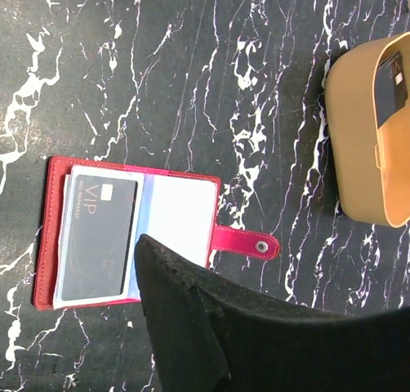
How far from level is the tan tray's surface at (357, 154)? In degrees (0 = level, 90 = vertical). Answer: 88 deg.
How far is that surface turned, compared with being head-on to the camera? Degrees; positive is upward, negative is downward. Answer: -26
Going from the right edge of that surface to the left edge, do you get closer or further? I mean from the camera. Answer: Further.
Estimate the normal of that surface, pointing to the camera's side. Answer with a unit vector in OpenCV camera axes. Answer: x=-0.66, y=0.46, z=-0.60
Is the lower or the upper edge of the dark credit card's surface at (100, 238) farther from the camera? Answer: The lower edge.
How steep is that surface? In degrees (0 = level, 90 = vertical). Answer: 3 deg.
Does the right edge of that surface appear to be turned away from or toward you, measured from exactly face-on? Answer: Away from me.
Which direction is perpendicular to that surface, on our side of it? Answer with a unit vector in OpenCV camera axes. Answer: x=0.77, y=0.12, z=-0.62
